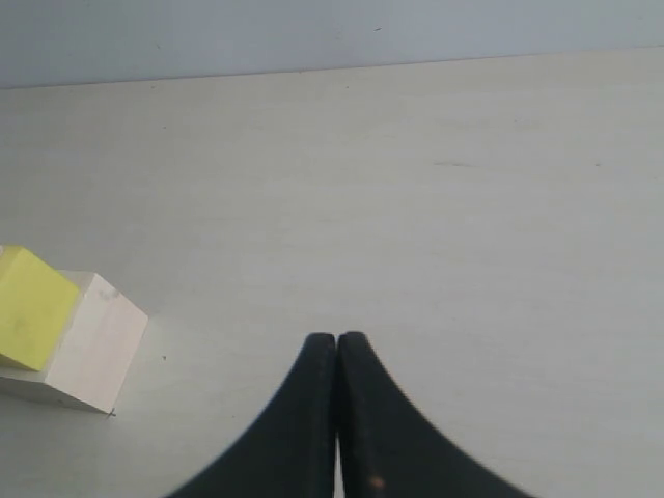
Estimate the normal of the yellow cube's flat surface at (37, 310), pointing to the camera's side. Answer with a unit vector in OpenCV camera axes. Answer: [0.95, 0.02, -0.31]
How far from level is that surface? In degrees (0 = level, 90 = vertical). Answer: 86°.
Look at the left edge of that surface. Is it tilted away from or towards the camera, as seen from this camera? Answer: Towards.
